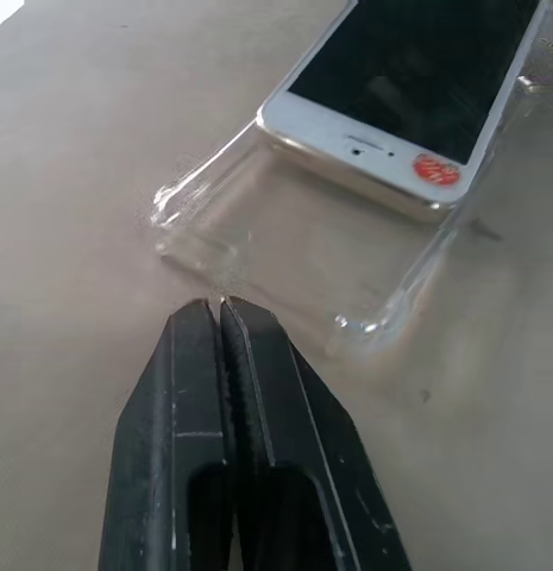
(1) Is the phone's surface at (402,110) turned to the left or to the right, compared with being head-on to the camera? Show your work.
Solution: Normal (right, down, forward): (0.15, -0.47, -0.87)
Result: Right.
